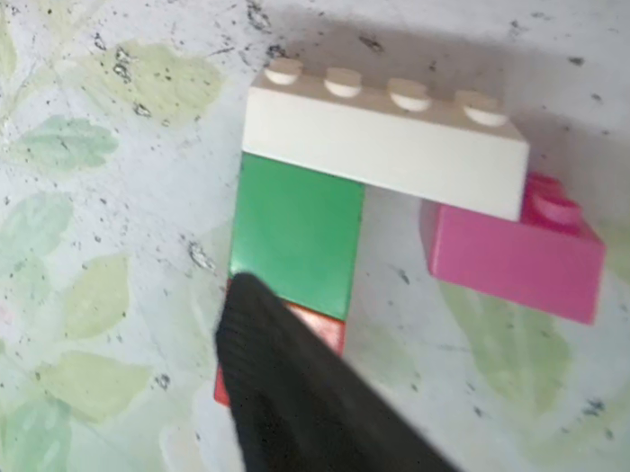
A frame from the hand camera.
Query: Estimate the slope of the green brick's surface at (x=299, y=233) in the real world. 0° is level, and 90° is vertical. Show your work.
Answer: Normal (right, down, forward): x=-0.10, y=0.38, z=-0.92
Up: x=-0.08, y=0.38, z=-0.92
Result: 1°.
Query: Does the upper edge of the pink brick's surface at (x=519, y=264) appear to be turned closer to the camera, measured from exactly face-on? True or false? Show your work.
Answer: Normal (right, down, forward): x=-0.08, y=0.39, z=-0.92
Result: True.
